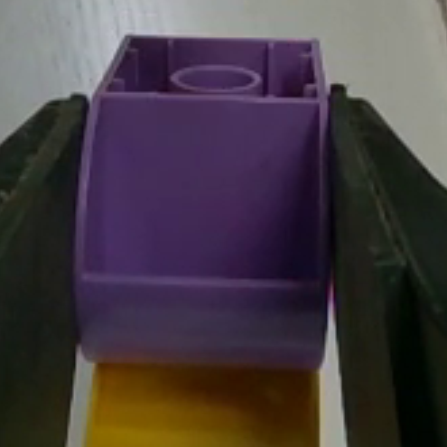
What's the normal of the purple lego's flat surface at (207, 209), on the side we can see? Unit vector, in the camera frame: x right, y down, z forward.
(-0.06, -0.03, -1.00)
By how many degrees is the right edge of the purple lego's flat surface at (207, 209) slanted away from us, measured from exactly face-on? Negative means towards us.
-4
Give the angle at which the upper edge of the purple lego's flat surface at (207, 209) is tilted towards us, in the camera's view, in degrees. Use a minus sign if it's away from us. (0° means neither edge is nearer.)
-2
